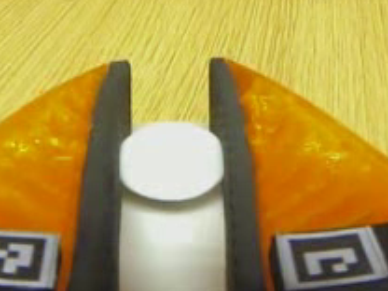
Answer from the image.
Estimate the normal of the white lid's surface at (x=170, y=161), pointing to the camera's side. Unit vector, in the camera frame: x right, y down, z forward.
x=0.00, y=-0.65, z=-0.76

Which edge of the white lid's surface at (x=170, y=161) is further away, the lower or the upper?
Upper

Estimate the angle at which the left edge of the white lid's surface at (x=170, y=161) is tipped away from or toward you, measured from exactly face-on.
2 degrees away

